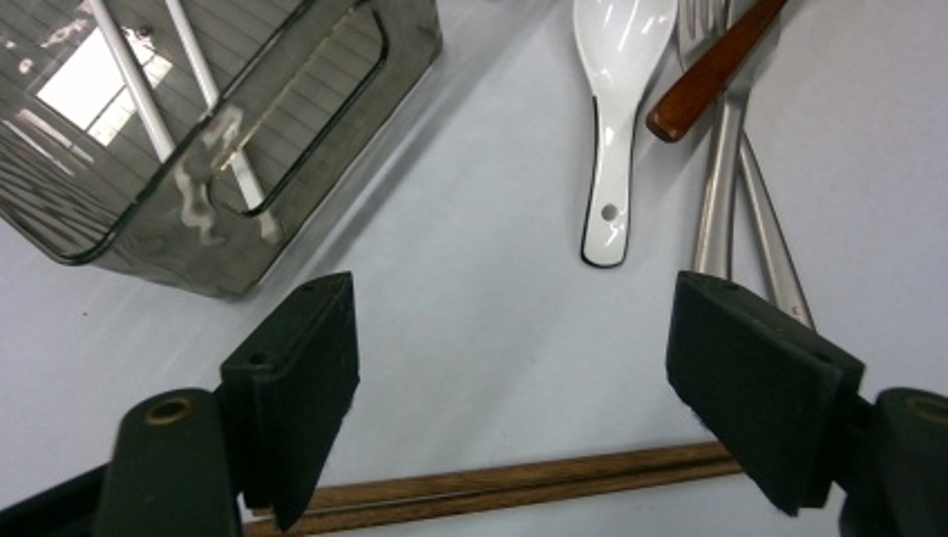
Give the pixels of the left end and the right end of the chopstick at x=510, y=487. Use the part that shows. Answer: x=287, y=513 and x=736, y=458
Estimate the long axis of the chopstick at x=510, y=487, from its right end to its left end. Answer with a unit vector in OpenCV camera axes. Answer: x=-0.99, y=0.14, z=0.04
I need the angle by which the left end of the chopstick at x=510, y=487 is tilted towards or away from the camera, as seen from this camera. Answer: away from the camera by 2°
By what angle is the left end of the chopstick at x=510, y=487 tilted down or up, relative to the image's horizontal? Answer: down by 7°
